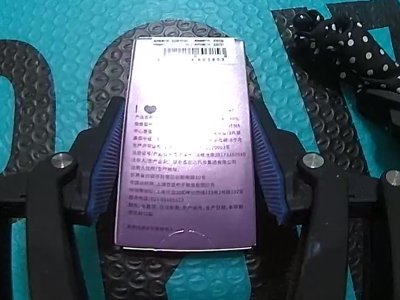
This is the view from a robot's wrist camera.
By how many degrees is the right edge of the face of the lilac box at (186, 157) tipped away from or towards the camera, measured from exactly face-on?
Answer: Away by 3 deg
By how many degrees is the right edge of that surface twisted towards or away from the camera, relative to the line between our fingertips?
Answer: Away by 2 deg
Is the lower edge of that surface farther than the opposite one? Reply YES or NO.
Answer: NO
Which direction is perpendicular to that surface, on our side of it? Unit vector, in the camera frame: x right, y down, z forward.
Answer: x=0.10, y=-0.19, z=-0.98
